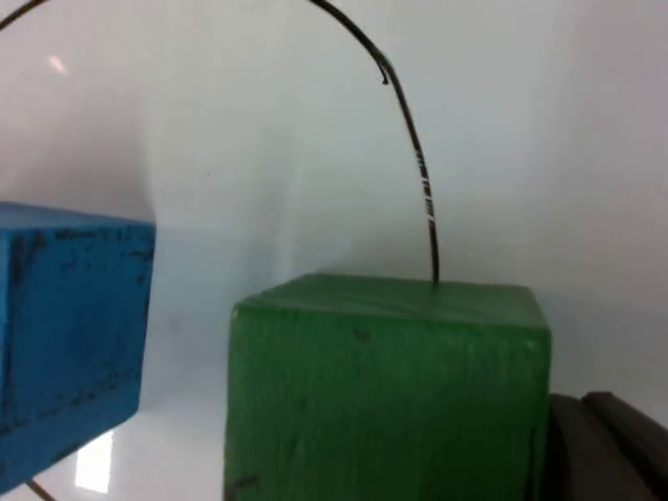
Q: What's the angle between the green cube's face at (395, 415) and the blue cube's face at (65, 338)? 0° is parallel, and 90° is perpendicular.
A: 87°
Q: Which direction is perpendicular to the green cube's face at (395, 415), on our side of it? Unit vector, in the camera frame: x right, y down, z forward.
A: [-0.17, 0.00, -0.99]
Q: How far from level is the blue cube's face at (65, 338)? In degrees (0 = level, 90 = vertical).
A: 90°
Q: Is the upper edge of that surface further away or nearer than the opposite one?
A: nearer
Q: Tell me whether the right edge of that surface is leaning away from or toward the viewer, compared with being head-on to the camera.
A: away
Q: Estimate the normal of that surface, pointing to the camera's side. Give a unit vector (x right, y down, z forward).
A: [0.97, 0.11, -0.22]
